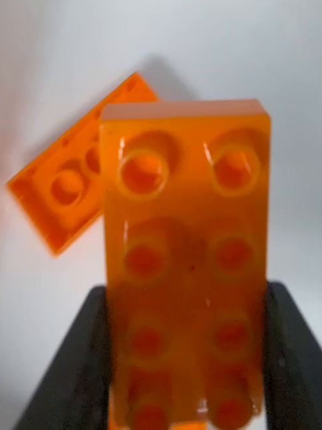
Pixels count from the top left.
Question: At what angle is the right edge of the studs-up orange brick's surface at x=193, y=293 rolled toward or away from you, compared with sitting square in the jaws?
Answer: Away by 3°

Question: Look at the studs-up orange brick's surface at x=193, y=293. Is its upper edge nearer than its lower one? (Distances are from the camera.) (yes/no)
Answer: Yes

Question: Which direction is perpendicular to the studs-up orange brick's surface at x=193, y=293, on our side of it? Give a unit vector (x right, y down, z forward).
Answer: x=0.02, y=0.41, z=-0.91

